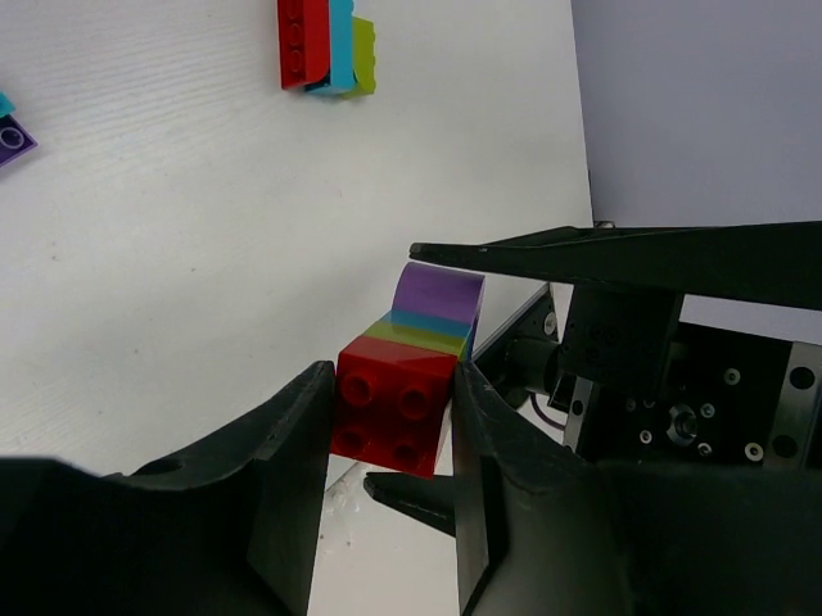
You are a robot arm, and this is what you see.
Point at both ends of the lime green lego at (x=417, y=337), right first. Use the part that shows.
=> (x=469, y=349) and (x=365, y=326)
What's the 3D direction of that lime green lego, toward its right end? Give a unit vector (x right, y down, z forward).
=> x=0.95, y=0.19, z=-0.25
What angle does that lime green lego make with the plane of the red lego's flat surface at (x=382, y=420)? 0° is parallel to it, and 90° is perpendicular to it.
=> 8°
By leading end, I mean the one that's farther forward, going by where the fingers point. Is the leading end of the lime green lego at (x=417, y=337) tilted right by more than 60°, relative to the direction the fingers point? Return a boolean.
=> False
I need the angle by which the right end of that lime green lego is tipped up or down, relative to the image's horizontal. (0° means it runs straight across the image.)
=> 12° down
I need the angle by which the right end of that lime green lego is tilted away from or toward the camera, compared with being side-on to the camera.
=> 13° toward
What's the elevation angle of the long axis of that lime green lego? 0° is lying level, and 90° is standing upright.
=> 62°
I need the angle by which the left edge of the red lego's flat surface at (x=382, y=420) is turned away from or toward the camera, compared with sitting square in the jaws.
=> 9° away
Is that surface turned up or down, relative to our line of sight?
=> Down
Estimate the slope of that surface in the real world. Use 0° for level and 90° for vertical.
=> 55°
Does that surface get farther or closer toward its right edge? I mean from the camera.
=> Closer
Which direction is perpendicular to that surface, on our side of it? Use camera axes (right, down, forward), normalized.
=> x=-0.15, y=0.20, z=-0.97
